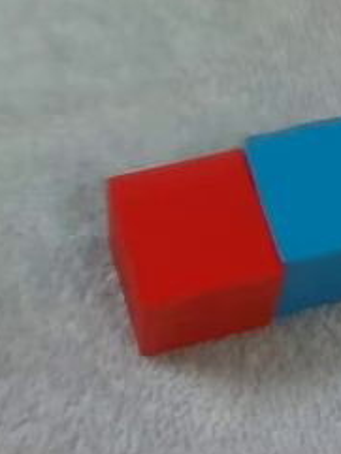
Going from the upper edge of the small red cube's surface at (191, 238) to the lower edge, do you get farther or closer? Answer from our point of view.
Closer.
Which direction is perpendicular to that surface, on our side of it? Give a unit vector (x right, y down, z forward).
x=0.00, y=-0.46, z=-0.89
